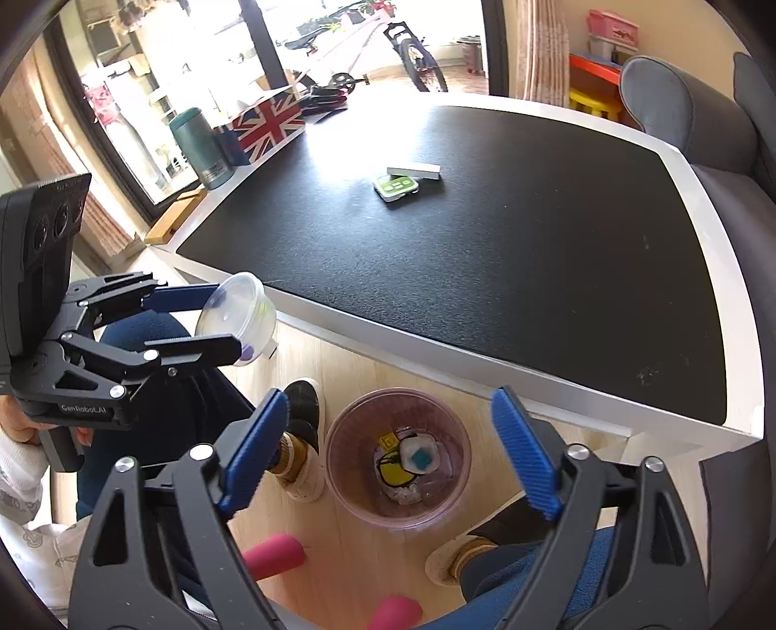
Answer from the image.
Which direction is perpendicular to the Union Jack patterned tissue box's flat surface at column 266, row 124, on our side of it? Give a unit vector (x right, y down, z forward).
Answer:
(0.85, 0.33, -0.41)
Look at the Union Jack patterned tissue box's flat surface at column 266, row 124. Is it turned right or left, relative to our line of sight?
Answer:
Right.
